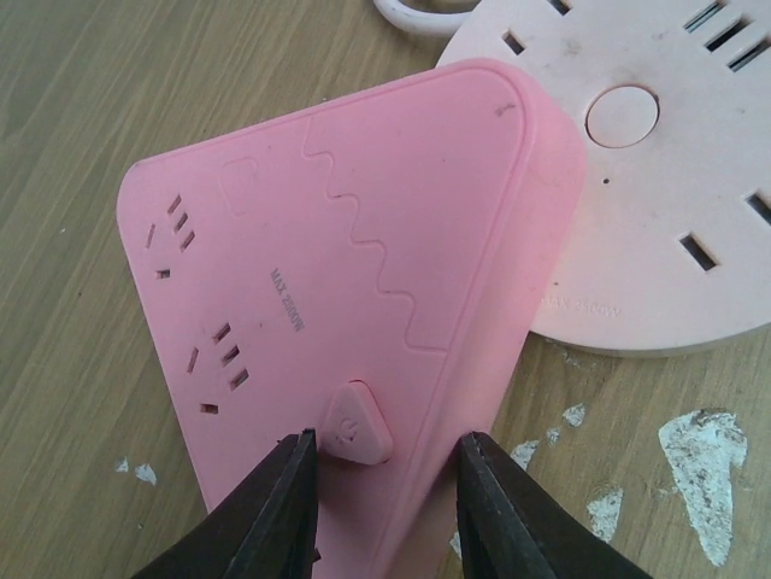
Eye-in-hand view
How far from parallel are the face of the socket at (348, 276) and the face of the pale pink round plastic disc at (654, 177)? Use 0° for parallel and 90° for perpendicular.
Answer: 11 deg
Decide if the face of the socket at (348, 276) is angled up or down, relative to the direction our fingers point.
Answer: Up
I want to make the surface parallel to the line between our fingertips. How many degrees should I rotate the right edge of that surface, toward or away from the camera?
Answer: Turn it away from the camera by 34 deg
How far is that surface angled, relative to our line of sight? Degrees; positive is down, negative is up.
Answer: -8
